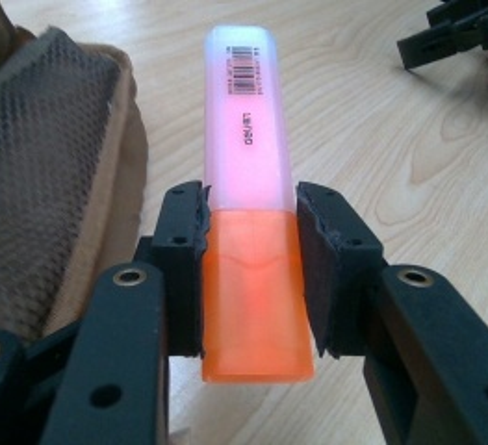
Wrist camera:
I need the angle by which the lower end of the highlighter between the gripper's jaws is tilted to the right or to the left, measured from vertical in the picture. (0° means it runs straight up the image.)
3 degrees to the right
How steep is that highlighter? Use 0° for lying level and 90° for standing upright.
10 degrees
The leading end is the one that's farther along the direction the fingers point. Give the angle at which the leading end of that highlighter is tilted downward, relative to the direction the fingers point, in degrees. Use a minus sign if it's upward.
-44
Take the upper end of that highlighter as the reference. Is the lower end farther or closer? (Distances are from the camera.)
closer
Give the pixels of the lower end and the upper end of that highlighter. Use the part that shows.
(258,382) and (241,24)
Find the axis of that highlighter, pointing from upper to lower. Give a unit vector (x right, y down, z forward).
x=0.03, y=0.88, z=-0.48
